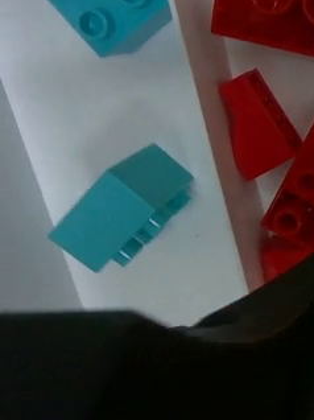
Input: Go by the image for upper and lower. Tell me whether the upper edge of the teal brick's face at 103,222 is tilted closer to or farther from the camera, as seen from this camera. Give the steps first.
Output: Normal (right, down, forward): x=-0.35, y=0.37, z=-0.86
Result: Closer
